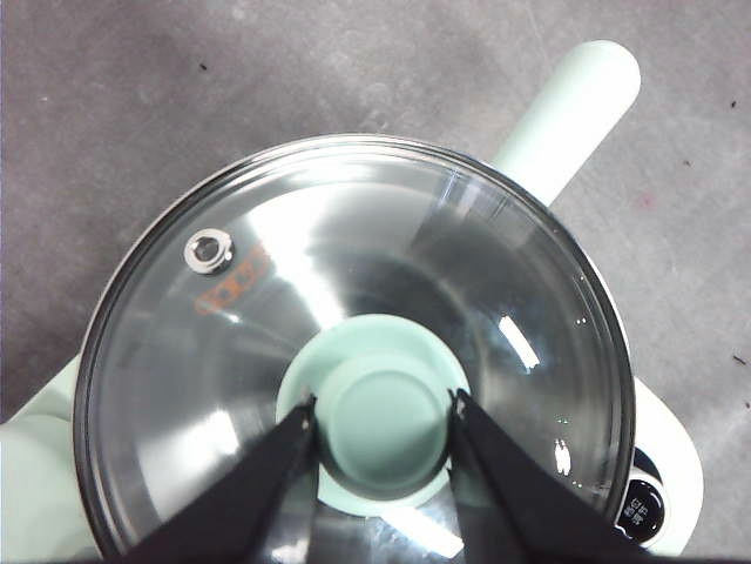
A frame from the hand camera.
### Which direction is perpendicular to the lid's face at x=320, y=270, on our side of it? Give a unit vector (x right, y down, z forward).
x=0.12, y=0.00, z=-0.99

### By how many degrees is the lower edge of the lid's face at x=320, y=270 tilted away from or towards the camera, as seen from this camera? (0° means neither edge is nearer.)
Towards by 1 degree

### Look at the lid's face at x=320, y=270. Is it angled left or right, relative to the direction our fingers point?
Right

